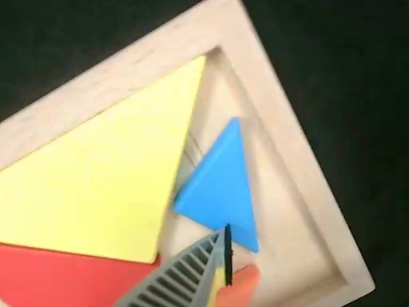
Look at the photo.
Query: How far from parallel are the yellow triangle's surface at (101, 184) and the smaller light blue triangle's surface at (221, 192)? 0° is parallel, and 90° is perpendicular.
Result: 3 degrees
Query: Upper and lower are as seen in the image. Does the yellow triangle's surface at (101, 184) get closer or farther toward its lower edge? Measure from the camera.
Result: farther
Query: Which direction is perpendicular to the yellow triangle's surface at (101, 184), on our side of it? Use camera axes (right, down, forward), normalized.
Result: [0.05, 0.33, -0.94]
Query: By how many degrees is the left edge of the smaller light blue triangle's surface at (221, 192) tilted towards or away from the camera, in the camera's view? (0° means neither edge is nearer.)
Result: towards by 8 degrees
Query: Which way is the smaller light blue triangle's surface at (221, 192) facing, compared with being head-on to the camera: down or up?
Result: down
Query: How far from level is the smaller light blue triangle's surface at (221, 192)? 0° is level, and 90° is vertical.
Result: 3 degrees
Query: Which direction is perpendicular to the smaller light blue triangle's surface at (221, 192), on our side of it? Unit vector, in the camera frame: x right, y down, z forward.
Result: [0.08, 0.37, -0.93]
